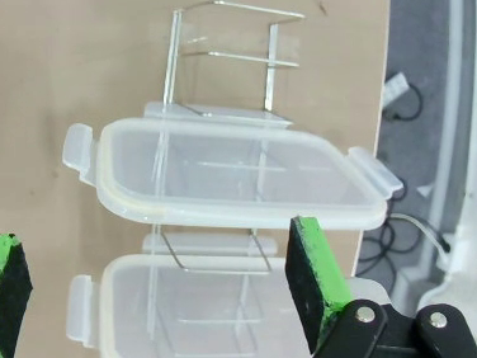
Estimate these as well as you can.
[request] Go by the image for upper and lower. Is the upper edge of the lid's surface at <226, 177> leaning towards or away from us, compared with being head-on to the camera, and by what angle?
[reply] 65 degrees away
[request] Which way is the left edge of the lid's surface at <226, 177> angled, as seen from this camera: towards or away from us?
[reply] towards
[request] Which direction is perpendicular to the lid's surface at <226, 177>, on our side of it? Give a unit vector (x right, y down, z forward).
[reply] x=0.18, y=-0.89, z=-0.42
